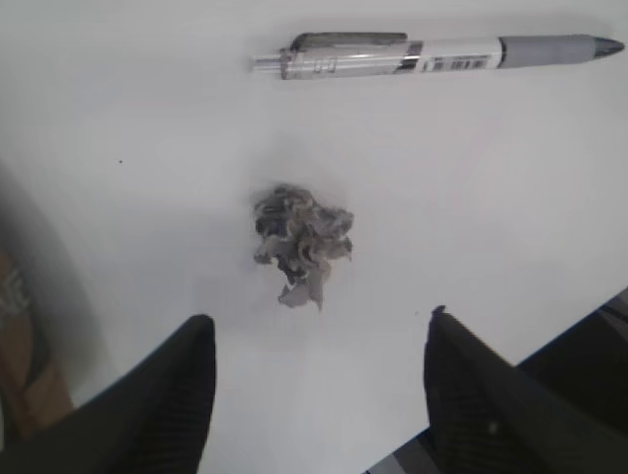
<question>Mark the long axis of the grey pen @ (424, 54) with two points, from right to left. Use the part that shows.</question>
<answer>(623, 51) and (253, 57)</answer>
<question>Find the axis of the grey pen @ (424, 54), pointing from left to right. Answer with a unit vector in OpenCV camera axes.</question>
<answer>(0.98, -0.08, 0.16)</answer>
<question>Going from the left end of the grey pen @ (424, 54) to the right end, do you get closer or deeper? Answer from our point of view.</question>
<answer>deeper</answer>
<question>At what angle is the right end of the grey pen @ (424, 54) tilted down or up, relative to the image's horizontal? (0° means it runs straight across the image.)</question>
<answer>1 degree up</answer>
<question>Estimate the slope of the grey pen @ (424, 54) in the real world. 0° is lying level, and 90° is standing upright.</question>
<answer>0 degrees</answer>
